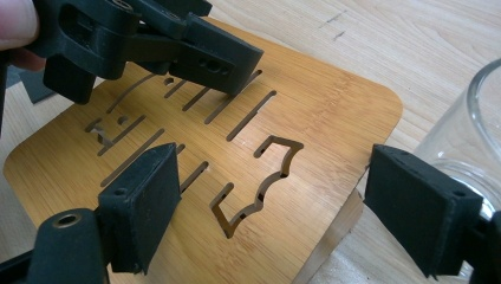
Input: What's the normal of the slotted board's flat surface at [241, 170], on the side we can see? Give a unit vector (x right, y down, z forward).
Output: [-0.16, -0.50, -0.85]
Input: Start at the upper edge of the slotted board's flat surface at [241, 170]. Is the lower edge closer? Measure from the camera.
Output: Yep
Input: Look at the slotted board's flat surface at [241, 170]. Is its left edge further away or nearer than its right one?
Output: Further away
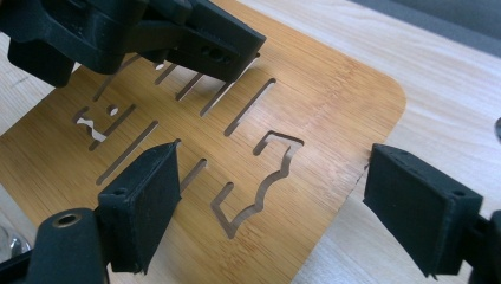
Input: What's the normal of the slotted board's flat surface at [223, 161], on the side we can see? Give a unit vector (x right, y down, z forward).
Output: [-0.12, -0.37, -0.92]
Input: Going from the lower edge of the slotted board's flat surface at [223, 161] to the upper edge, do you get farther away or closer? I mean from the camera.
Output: Farther away
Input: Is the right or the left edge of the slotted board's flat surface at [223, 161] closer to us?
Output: The right edge
